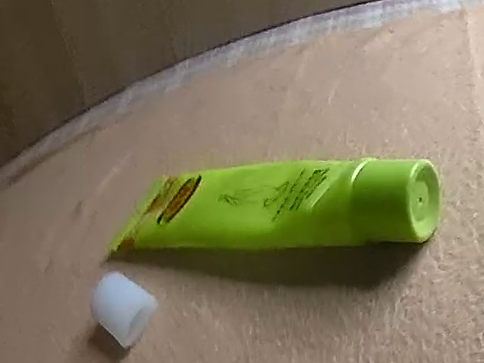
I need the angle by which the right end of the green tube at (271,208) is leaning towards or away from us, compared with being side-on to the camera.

Towards by 47 degrees

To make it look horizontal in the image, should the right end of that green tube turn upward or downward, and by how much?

Turn it down by 3 degrees

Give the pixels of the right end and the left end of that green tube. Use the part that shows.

(440,206) and (105,224)

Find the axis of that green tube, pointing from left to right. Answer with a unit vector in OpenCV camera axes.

[0.71, -0.04, -0.71]

